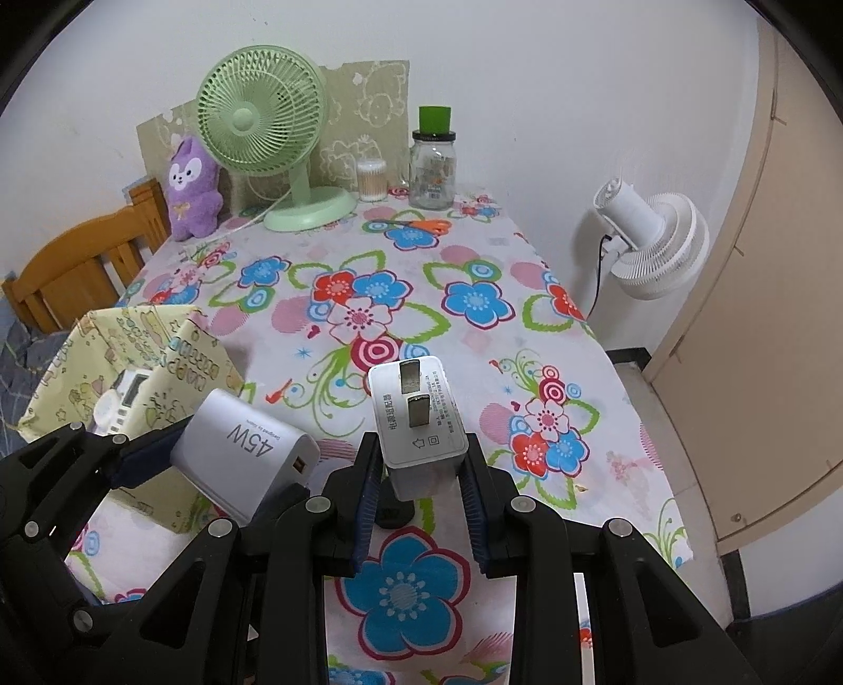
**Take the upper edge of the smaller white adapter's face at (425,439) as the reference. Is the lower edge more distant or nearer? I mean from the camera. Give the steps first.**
Normal (right, down, forward): x=-0.03, y=-0.61, z=-0.79
Result: nearer

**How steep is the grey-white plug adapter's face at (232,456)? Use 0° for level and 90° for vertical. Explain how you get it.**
Normal (right, down, forward): x=-0.01, y=-0.66, z=-0.75
Up: x=0.02, y=-0.70, z=-0.72
Result: 3°

